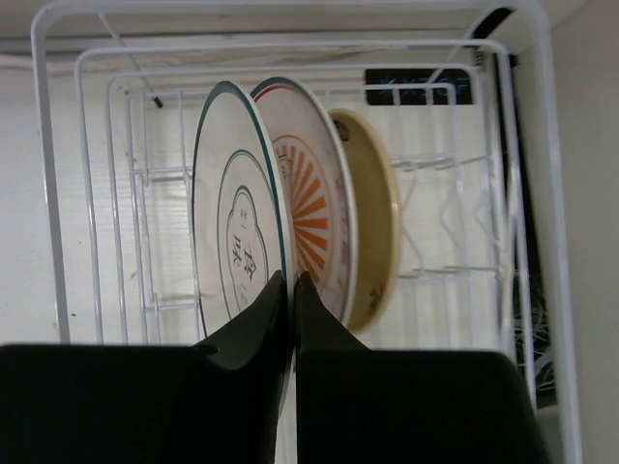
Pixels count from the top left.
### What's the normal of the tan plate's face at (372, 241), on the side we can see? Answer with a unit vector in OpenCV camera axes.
(-0.93, 0.01, -0.35)

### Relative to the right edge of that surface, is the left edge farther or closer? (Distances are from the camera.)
Farther

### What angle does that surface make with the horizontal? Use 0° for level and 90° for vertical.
75°

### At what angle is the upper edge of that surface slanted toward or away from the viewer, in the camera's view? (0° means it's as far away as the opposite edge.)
2° toward

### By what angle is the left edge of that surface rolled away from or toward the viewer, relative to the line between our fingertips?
69° away

